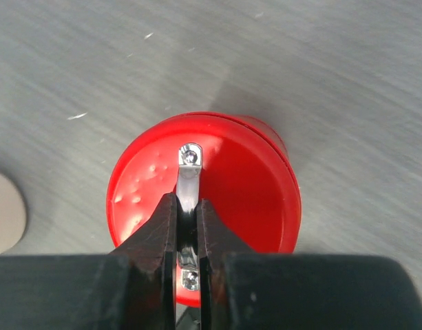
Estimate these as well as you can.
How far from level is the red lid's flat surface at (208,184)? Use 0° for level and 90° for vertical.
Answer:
6°
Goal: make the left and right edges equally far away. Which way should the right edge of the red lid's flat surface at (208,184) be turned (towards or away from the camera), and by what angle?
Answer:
Turn it away from the camera by 7°
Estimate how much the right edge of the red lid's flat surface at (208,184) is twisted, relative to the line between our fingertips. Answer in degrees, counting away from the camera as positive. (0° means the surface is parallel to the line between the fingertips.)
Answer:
-10
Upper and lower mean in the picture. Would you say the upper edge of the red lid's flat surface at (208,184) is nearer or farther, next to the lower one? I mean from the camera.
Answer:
Nearer
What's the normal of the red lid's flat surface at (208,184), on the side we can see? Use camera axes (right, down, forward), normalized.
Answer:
x=-0.12, y=0.12, z=-0.99
